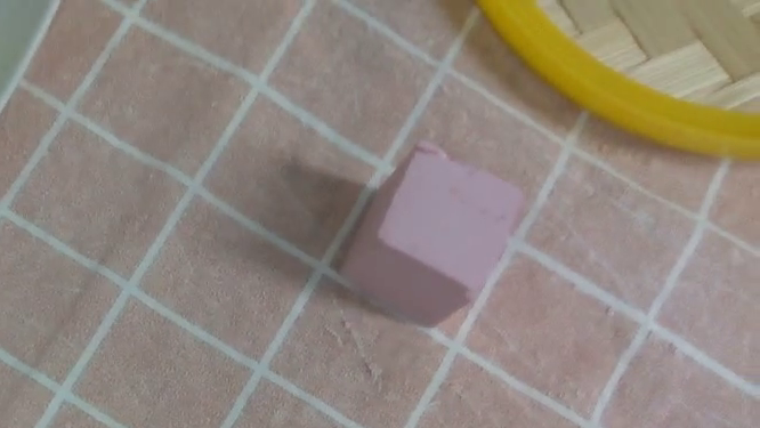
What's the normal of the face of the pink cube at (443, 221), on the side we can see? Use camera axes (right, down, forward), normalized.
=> [0.36, -0.39, -0.85]
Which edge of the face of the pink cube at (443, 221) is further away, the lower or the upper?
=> upper
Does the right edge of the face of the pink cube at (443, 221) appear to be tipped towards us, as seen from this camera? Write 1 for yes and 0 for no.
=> 0
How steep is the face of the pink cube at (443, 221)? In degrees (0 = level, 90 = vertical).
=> 2°
